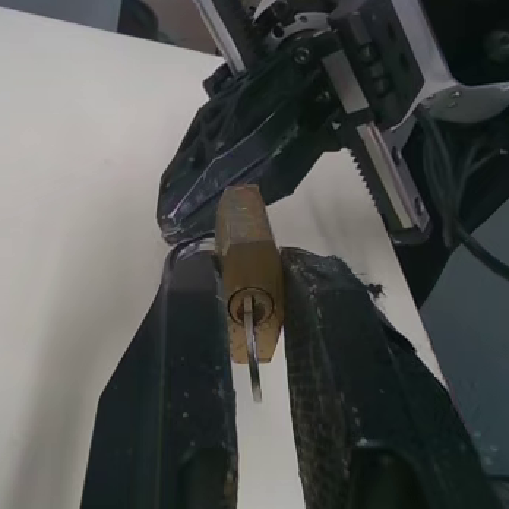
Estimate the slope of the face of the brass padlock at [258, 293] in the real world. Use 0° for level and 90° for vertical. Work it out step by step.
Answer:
Normal (right, down, forward): x=0.08, y=0.30, z=-0.95
Up: x=0.27, y=-0.76, z=-0.60
Result: 69 degrees
